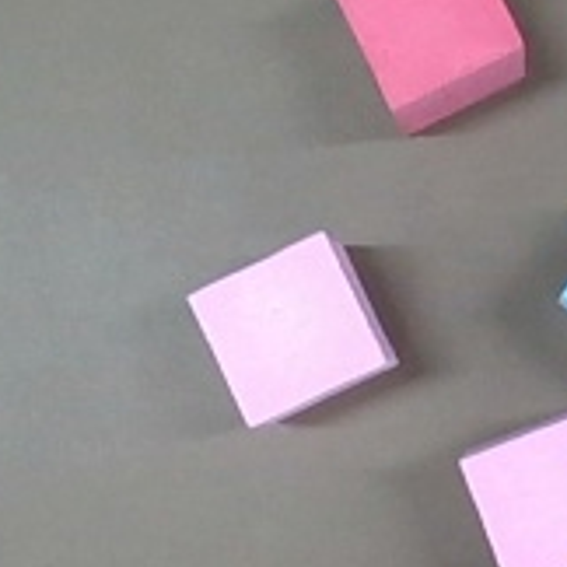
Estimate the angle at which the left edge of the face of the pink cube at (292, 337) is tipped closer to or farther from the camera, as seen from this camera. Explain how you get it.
Normal (right, down, forward): (-0.18, -0.06, -0.98)
Result: 10° farther from the camera.
